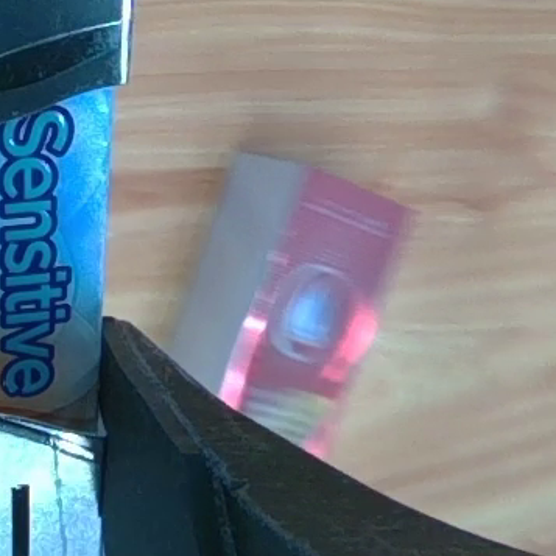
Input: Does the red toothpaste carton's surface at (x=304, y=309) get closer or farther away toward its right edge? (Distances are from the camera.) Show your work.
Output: Normal (right, down, forward): [0.64, 0.22, -0.73]
Result: Farther away
